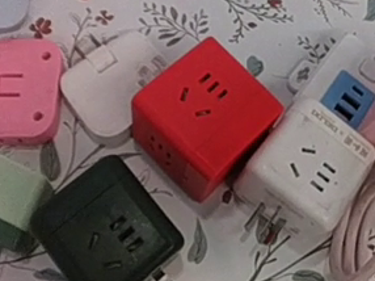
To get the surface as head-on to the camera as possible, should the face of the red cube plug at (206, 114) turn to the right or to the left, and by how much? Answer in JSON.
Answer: {"turn": "left", "degrees": 8}
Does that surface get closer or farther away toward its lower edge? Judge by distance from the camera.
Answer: Closer.
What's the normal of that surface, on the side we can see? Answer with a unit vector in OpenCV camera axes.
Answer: [0.09, -0.34, -0.94]
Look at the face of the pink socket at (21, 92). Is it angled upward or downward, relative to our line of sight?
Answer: Up.
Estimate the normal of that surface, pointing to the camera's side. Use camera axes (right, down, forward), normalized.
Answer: [0.08, -0.33, -0.94]
